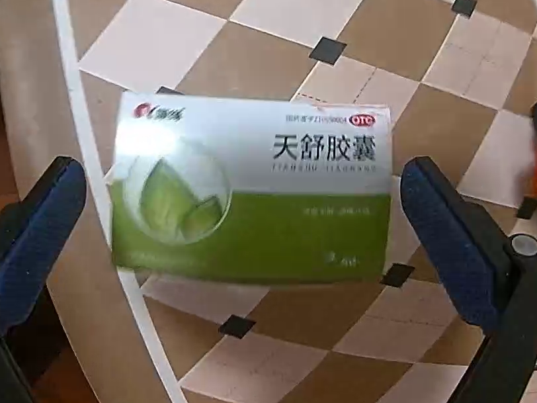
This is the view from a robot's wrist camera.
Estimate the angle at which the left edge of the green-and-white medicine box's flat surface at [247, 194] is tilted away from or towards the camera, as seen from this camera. 0°
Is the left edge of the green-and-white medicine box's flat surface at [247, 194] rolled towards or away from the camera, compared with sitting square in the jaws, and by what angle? Away from the camera by 1°
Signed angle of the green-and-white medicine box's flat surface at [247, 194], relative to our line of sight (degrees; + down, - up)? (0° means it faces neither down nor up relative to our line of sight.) 5
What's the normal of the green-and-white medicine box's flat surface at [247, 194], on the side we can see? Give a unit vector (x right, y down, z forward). [0.06, 0.11, -0.99]
